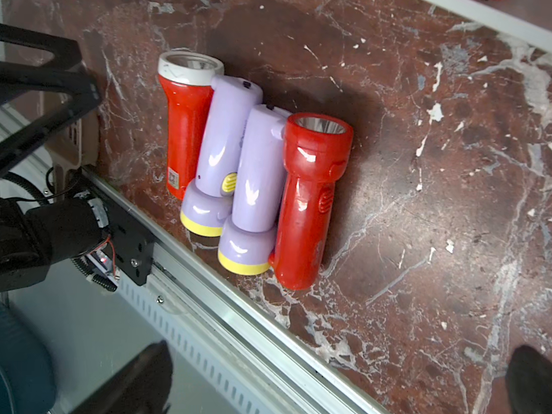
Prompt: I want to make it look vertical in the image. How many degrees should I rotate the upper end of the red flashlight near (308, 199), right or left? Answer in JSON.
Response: {"turn": "left", "degrees": 9}

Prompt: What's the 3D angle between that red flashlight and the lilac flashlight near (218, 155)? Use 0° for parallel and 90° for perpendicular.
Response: 12°.

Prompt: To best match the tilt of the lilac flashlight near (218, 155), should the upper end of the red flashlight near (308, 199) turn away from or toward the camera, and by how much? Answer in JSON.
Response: {"turn": "away", "degrees": 7}

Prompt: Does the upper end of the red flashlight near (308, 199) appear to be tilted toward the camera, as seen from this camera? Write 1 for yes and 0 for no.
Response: 1

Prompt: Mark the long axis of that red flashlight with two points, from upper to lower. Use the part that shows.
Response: (321, 114) and (294, 290)

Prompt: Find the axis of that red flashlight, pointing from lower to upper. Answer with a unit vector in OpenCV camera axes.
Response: (0.09, -0.83, -0.55)

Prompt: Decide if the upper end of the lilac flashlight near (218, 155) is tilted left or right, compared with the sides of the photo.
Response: Right.

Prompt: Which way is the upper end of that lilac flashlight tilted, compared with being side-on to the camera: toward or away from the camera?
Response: Toward.

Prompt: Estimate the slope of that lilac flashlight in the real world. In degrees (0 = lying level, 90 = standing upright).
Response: 4°.

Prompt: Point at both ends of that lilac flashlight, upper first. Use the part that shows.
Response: (237, 77) and (199, 235)

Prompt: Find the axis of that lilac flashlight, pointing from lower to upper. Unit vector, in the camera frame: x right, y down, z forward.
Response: (0.27, -0.84, -0.46)

